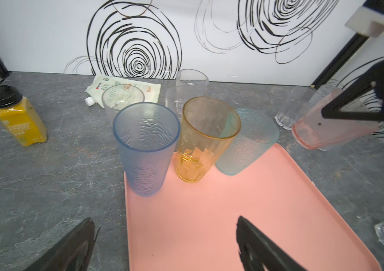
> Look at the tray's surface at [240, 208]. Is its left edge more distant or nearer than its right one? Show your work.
Normal (right, down, forward): (0.24, -0.66, -0.71)
Result: Nearer.
